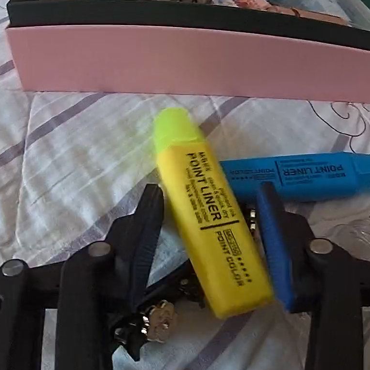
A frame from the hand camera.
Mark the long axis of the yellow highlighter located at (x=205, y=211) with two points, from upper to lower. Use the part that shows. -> (x=165, y=109) and (x=248, y=311)
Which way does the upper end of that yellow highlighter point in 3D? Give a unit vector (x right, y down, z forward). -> (-0.30, -0.82, 0.49)
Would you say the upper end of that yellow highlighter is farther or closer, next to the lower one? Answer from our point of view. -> Farther.
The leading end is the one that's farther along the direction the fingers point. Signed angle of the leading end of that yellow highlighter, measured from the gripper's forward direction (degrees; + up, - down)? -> 31
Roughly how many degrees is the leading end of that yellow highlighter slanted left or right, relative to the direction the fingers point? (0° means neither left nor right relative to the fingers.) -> 23° left.
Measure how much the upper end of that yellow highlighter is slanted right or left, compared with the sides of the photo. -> 22° left.
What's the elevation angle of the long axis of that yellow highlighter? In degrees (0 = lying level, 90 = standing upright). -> 4°.
